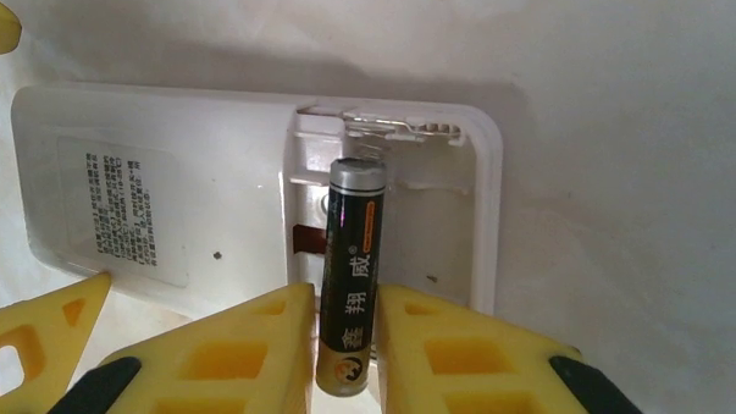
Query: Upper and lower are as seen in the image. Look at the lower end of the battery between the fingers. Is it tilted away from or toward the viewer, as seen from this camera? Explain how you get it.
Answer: Ends: lower (338, 396); upper (362, 158)
Axis, upper to lower (right, down, forward): x=-0.10, y=0.93, z=0.37
Result: away from the viewer
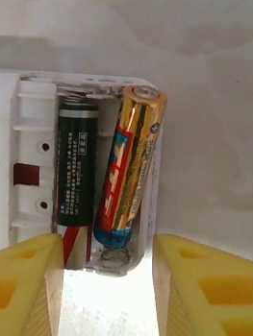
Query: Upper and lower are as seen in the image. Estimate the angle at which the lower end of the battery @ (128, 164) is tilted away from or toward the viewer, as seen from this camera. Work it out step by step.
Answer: Ends: lower (109, 247); upper (145, 85)
Axis, upper to lower (right, down, forward): x=-0.20, y=0.88, z=0.44
Result: 27 degrees away from the viewer
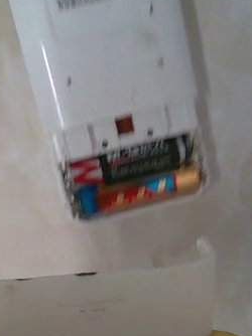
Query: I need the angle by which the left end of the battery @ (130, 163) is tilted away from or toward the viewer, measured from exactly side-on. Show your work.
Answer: Ends: left (71, 177); right (191, 149)
Axis, right to left (right, down, forward): x=-0.96, y=0.22, z=-0.15
Result: 10 degrees toward the viewer
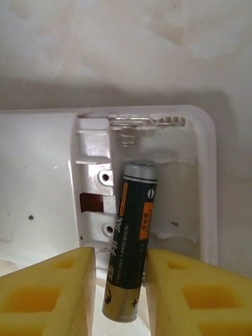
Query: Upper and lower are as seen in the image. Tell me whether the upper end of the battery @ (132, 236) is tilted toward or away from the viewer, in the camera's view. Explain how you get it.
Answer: Ends: upper (144, 161); lower (118, 321)
Axis, lower to upper (right, down, forward): x=0.16, y=-0.97, z=-0.19
Result: toward the viewer
